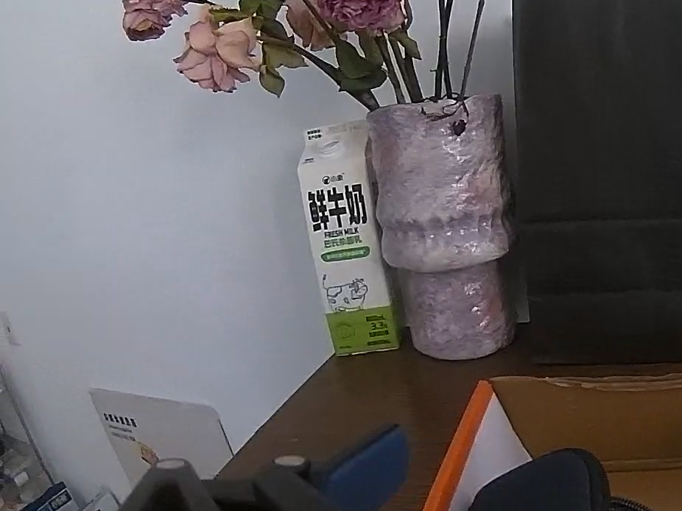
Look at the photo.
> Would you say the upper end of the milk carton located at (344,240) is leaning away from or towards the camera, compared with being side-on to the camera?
towards the camera
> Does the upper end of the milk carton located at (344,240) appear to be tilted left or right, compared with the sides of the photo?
left
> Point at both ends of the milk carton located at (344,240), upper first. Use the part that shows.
(327,125) and (368,354)
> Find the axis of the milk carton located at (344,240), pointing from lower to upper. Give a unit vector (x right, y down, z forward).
[-0.20, -0.96, -0.18]
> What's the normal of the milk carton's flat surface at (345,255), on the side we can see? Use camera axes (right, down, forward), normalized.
[-0.28, 0.25, -0.93]
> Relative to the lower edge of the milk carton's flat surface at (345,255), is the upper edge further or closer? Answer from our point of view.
closer
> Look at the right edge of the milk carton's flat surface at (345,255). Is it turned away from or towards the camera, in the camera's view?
towards the camera
